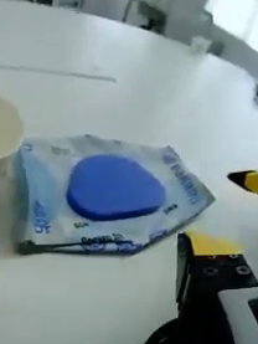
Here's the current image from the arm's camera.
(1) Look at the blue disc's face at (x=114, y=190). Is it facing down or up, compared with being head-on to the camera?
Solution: Up
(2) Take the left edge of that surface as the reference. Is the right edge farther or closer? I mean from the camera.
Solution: Farther
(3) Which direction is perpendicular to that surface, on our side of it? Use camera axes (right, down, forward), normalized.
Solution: [0.47, -0.64, -0.60]
